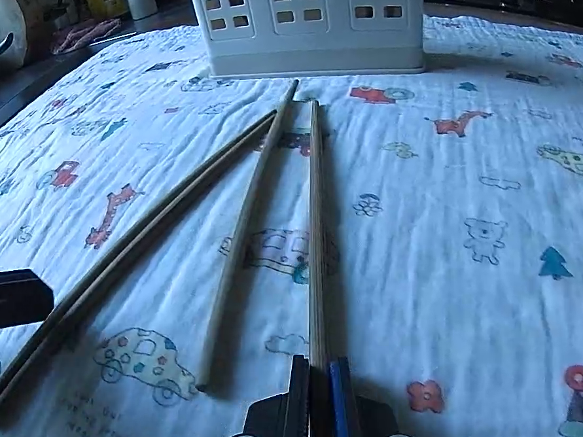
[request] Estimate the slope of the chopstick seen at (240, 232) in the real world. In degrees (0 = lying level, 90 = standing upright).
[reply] 2°.
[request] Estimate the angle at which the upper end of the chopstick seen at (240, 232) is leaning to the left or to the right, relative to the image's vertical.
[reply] Right by 17°.
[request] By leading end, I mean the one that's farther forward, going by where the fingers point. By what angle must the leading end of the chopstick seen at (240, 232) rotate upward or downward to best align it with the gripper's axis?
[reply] Turn it down by 36°.
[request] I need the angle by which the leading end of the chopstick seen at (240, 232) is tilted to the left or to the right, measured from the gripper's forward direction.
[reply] Right by 7°.
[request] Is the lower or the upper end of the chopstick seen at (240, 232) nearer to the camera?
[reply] Lower.
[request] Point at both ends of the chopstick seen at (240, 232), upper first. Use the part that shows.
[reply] (292, 78) and (197, 389)
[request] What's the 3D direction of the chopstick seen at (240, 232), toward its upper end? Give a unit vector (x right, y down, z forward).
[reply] [0.14, -0.69, 0.71]
